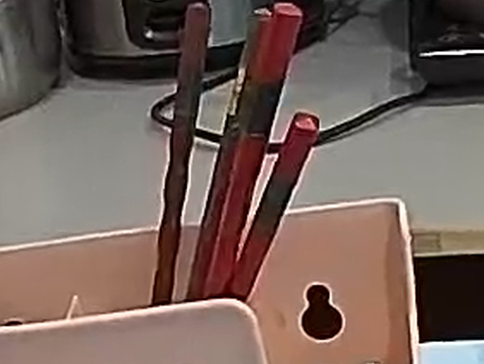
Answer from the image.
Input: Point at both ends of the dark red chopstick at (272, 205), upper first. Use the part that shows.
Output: (310, 113) and (235, 297)
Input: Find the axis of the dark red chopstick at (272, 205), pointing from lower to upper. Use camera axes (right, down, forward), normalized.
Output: x=0.27, y=-0.72, z=-0.64
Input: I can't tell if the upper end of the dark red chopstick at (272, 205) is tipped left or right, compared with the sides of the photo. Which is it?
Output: Right.
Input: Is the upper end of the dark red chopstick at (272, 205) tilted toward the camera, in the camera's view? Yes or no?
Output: Yes.
